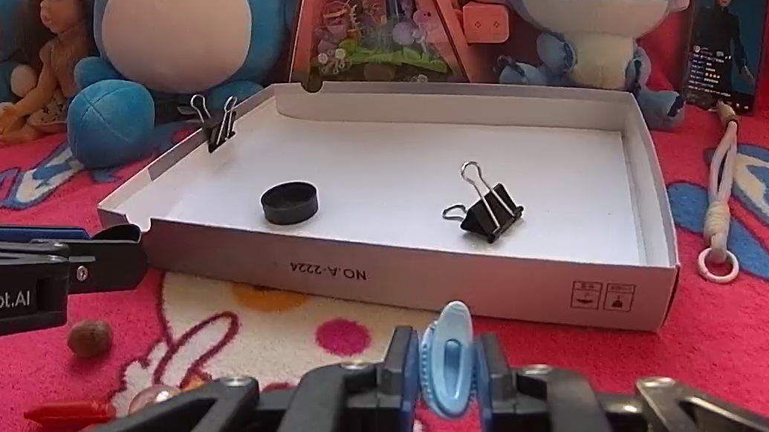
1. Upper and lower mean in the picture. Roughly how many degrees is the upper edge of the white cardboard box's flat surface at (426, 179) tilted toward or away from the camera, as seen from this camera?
62 degrees away
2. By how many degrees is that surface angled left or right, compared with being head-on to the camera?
6 degrees left
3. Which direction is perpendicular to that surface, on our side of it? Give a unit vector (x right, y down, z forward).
[-0.09, -0.85, -0.52]
